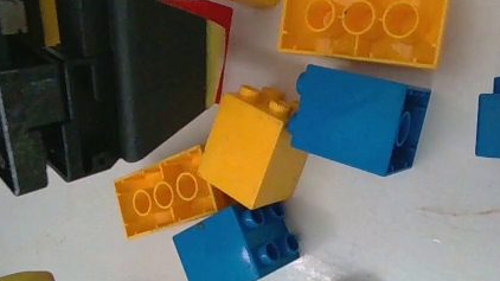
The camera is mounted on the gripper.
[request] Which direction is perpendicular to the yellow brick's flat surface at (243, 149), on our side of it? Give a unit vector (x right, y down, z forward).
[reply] [-0.58, 0.03, -0.81]
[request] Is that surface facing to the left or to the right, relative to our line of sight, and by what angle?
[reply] To the left by 36 degrees.
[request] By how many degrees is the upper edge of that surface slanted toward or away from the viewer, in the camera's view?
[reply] Toward the viewer by 3 degrees.
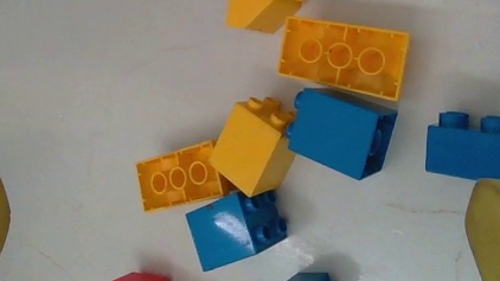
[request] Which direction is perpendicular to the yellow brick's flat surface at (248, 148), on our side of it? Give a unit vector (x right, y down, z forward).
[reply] [-0.54, 0.07, -0.84]
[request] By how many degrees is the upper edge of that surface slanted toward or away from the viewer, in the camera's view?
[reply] Toward the viewer by 6 degrees.
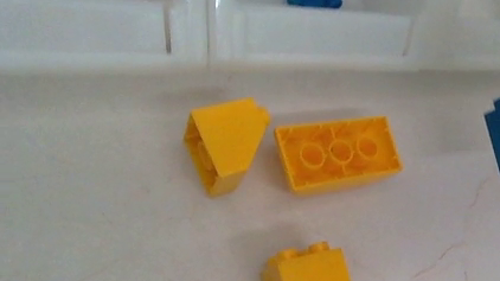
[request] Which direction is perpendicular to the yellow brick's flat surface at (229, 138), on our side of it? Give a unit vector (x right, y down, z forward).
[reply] [0.22, -0.39, -0.90]
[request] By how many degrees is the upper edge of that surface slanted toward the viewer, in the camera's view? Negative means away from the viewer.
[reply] -23
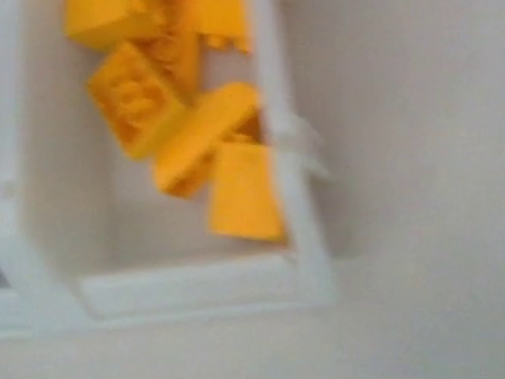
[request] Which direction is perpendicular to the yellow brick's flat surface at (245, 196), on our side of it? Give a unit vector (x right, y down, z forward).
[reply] [-0.29, -0.08, -0.95]
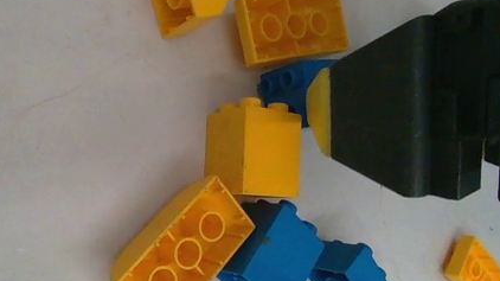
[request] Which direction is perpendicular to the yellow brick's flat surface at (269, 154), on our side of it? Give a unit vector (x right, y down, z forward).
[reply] [0.60, -0.10, -0.80]
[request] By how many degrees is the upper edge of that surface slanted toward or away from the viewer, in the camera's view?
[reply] Away from the viewer by 5 degrees.
